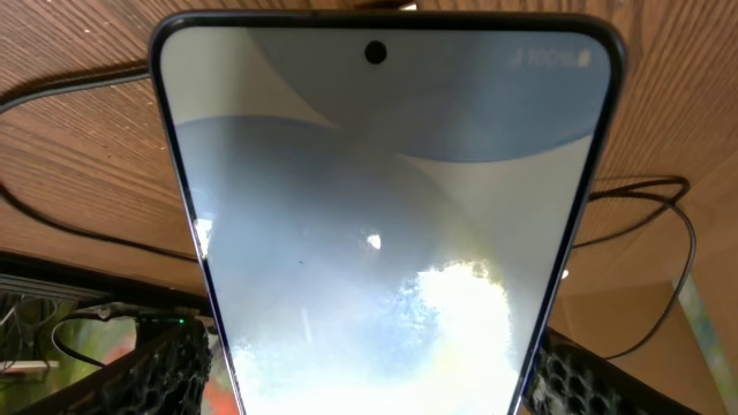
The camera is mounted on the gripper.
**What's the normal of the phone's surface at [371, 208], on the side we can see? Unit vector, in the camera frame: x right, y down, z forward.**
x=-0.04, y=0.43, z=-0.90

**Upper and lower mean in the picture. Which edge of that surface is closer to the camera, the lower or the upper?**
Upper.

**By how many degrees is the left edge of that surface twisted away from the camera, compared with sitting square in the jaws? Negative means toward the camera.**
2

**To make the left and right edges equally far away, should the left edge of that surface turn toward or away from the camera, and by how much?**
Turn it 2 degrees toward the camera.

